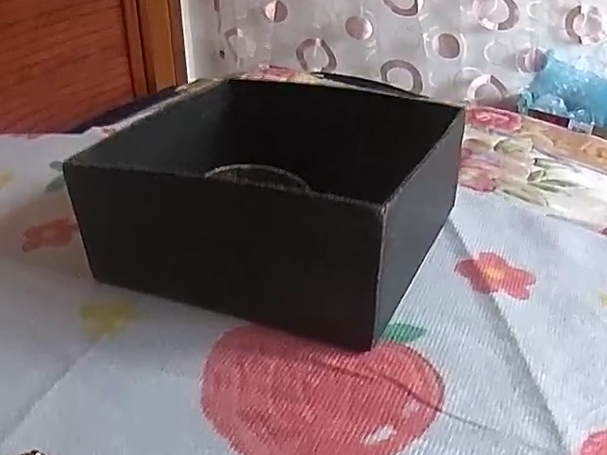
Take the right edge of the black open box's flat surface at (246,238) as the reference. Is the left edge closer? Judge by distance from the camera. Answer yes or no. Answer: no
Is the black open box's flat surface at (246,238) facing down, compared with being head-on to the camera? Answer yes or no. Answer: yes
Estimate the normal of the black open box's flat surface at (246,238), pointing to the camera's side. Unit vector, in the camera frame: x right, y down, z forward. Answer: x=-0.42, y=0.44, z=-0.79
